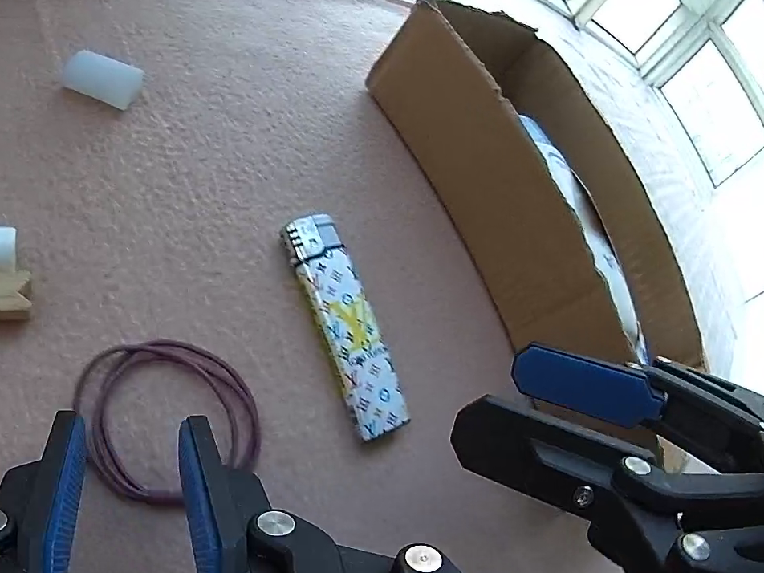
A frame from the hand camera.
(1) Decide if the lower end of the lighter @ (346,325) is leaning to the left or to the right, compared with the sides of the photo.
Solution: to the right
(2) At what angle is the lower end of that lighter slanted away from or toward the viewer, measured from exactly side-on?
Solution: toward the viewer by 7°
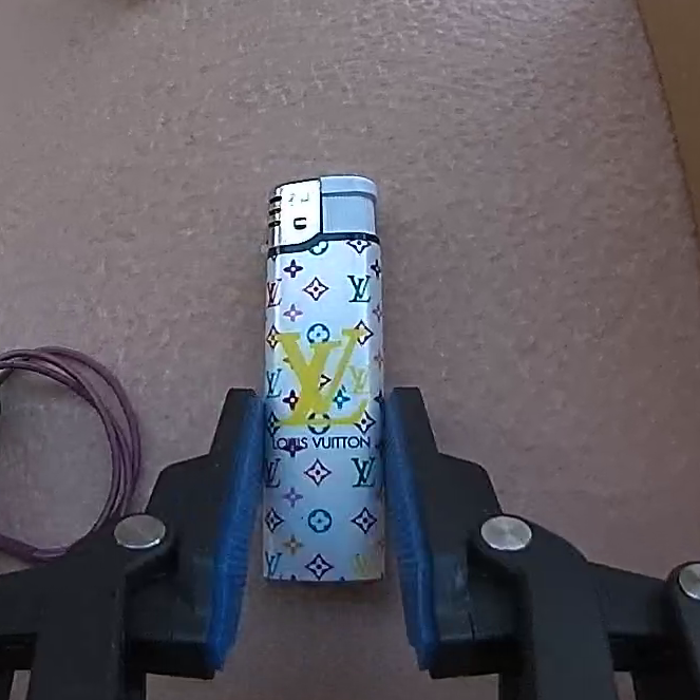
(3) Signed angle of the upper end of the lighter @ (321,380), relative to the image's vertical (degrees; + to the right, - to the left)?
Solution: 1
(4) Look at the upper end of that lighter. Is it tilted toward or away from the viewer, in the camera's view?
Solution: away from the viewer
